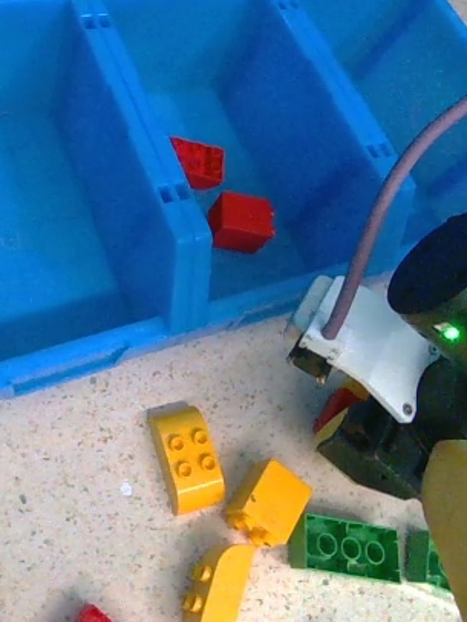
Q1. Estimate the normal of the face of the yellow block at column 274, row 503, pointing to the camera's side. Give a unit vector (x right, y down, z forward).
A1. x=0.36, y=-0.35, z=-0.86

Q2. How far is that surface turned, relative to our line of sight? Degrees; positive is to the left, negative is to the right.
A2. -25

